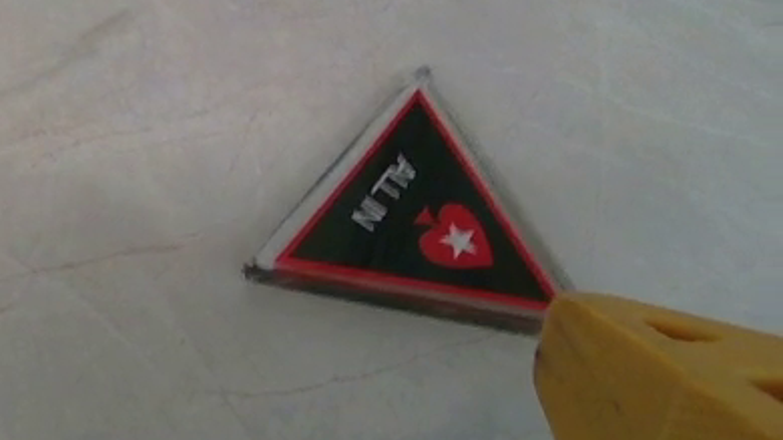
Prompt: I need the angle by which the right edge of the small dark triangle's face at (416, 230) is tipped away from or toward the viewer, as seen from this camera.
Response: 14 degrees away

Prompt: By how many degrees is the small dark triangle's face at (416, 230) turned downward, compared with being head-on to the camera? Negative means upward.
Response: -25

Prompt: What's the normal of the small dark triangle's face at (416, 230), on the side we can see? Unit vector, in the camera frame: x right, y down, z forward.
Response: [0.19, -0.42, -0.89]

